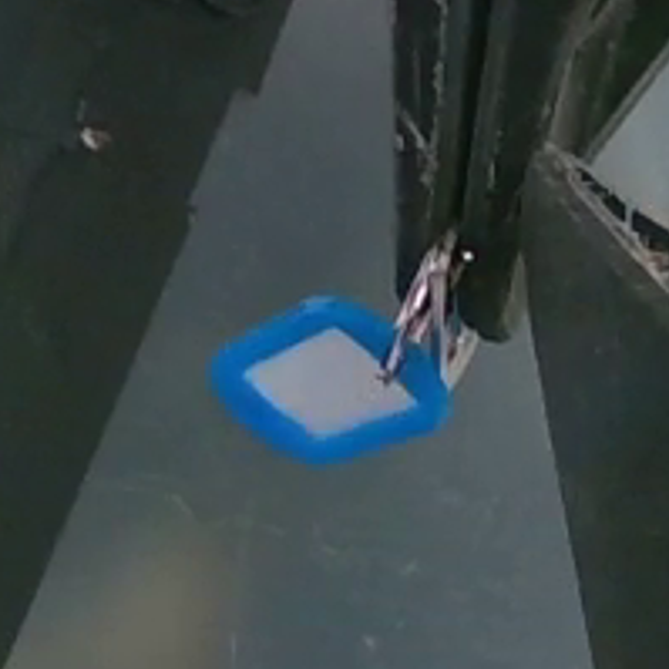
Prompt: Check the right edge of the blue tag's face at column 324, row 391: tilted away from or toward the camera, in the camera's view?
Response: Toward

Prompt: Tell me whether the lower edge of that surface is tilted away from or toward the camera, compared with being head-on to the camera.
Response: Away

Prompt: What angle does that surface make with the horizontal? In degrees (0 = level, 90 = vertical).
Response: 83 degrees

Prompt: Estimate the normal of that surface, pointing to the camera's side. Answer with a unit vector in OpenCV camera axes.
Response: (-0.43, 0.62, -0.66)

